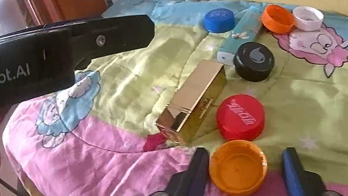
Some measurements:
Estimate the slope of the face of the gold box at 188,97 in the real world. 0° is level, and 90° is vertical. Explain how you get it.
Normal (right, down, forward): x=-0.28, y=-0.62, z=-0.73
Up: x=-0.28, y=-0.63, z=-0.72
Result: 1°
